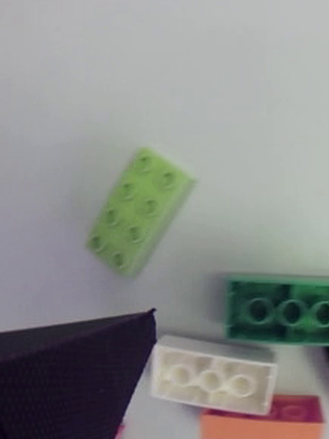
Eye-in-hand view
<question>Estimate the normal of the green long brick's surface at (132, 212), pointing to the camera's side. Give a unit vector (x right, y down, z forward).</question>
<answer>(-0.34, -0.04, -0.94)</answer>
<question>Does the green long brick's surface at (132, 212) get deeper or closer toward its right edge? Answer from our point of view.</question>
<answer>closer</answer>
